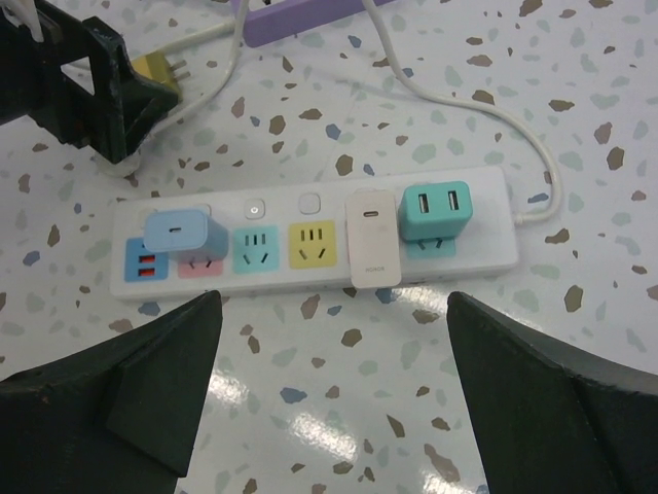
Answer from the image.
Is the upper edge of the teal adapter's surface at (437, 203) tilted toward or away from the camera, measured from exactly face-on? Away
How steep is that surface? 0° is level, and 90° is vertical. 3 degrees
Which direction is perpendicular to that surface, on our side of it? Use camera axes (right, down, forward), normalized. (-0.08, -0.27, -0.96)
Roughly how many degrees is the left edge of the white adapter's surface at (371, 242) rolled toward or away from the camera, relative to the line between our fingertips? Away by 4 degrees
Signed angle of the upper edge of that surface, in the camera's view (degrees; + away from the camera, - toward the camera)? 7
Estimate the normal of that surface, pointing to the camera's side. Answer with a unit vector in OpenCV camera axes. (-0.10, -0.11, -0.99)
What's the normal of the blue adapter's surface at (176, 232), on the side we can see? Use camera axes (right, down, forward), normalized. (-0.10, -0.23, -0.97)
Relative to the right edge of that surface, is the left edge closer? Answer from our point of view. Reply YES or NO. NO
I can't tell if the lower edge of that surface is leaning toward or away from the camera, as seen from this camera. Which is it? Toward
